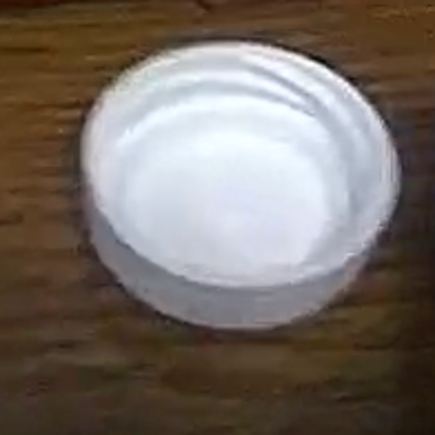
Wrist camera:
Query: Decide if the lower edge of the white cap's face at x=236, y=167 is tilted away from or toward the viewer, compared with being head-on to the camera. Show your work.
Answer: Normal (right, down, forward): x=0.11, y=-0.55, z=-0.83
Result: toward
